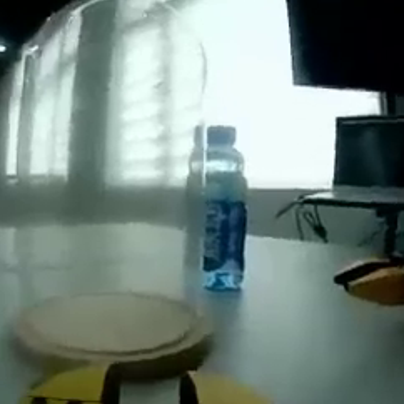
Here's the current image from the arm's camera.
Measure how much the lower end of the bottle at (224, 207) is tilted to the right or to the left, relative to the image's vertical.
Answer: 0°
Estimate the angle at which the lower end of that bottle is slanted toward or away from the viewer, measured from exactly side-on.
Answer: 0°
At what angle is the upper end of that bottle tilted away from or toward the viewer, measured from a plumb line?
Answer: away from the viewer by 2°
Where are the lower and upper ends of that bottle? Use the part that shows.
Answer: (223, 289) and (223, 125)
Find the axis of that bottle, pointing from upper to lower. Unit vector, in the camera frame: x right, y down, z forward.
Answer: x=0.00, y=1.00, z=-0.02
